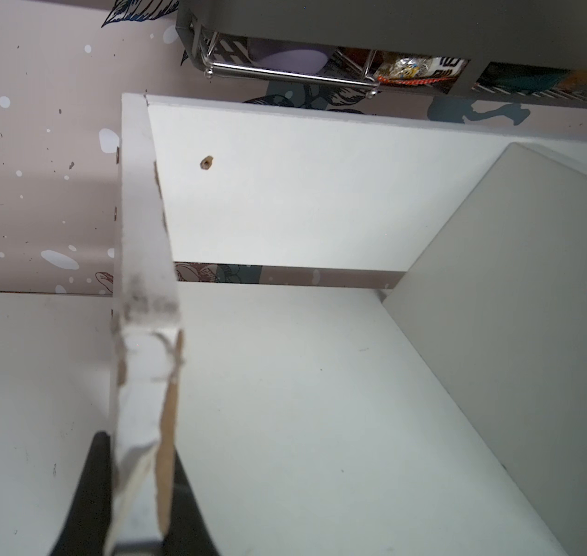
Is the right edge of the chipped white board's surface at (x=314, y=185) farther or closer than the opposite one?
farther
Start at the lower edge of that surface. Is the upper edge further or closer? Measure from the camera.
closer
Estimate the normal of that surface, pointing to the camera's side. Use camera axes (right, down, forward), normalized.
(0.38, 0.66, -0.65)
